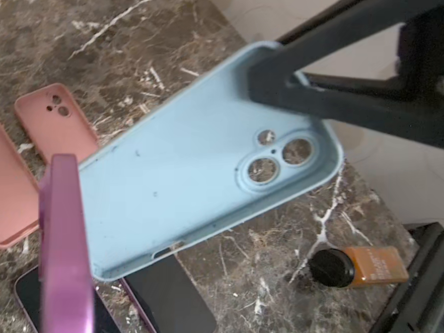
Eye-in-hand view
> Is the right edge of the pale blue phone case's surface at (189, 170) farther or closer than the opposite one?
Farther.
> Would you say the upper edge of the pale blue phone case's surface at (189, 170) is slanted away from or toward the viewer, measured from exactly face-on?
Toward the viewer.
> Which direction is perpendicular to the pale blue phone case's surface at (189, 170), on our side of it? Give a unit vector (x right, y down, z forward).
x=0.20, y=0.43, z=-0.88
